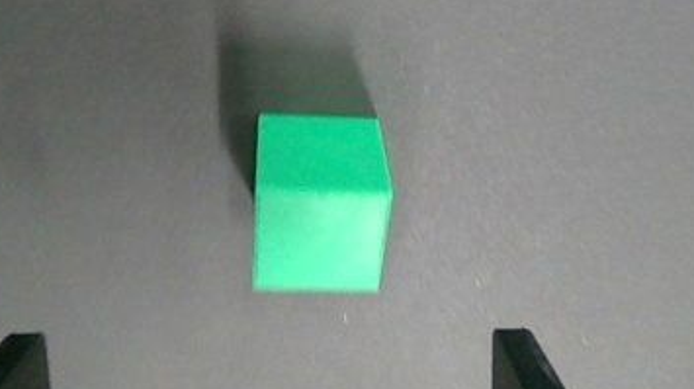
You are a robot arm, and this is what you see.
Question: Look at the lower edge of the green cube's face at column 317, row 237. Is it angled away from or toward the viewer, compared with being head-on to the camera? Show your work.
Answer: Normal (right, down, forward): x=0.05, y=0.56, z=-0.83
Result: away

